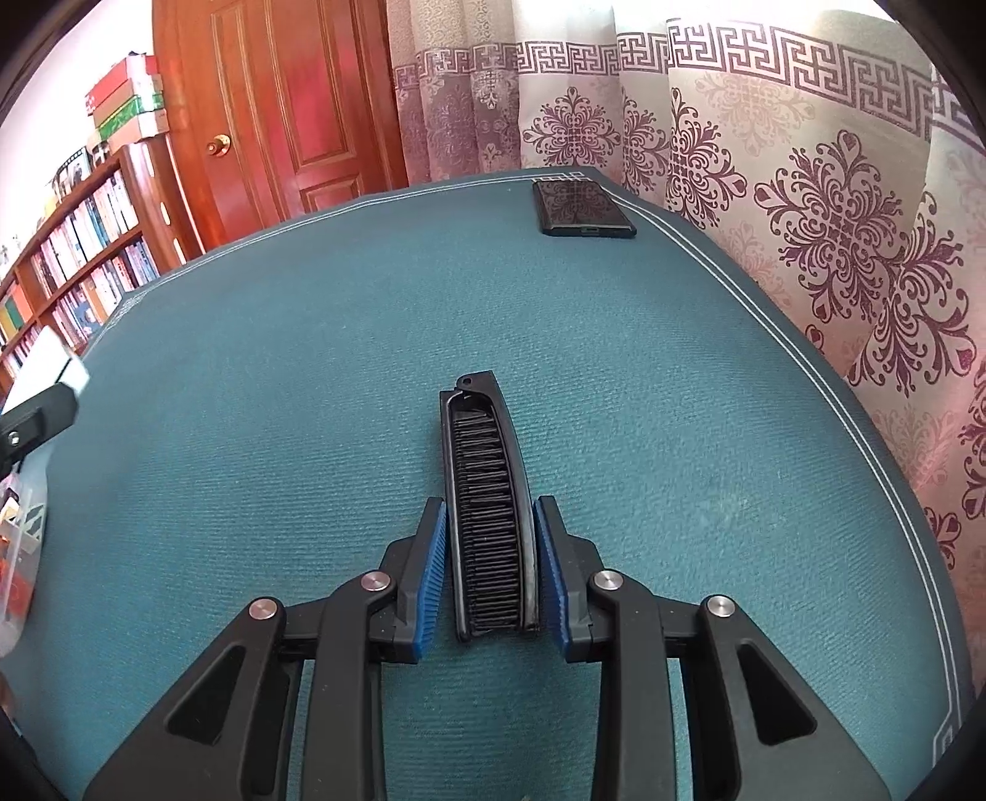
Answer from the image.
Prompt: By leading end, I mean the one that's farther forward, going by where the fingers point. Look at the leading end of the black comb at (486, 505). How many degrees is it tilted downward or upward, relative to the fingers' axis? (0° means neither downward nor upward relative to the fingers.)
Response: up by 34°

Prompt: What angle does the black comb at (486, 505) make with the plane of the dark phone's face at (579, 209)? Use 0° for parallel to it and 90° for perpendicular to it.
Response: 1°

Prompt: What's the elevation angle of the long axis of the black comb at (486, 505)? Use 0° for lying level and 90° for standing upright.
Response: 0°

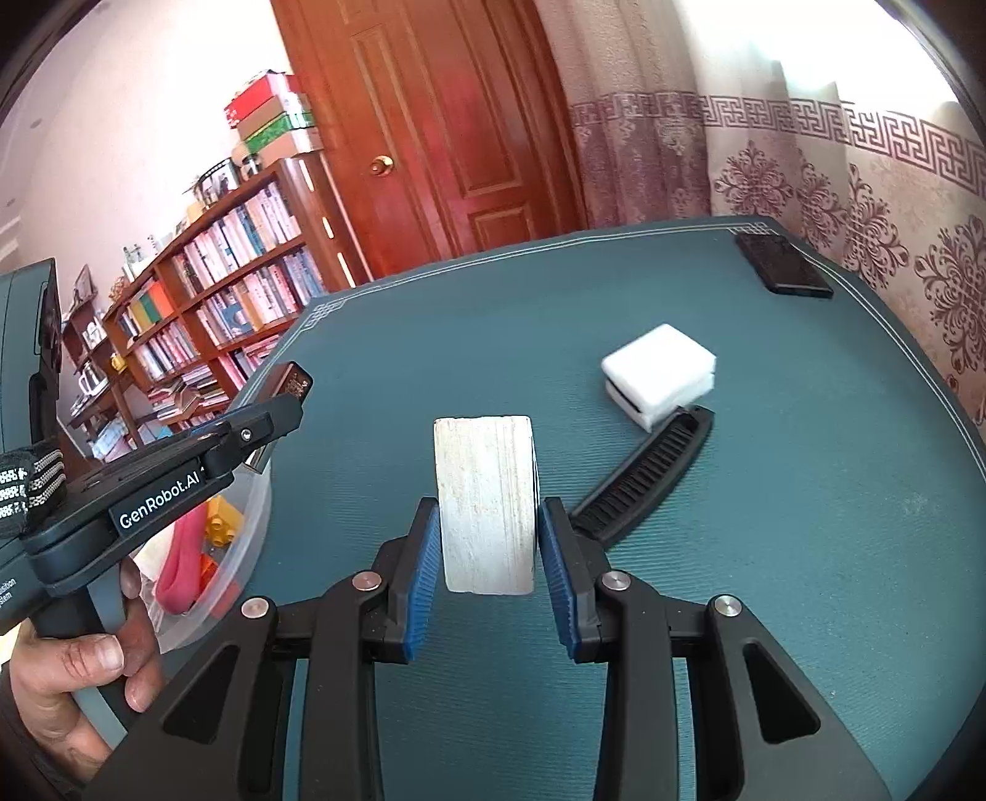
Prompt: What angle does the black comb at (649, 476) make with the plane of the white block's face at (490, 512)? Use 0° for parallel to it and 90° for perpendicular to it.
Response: 23°

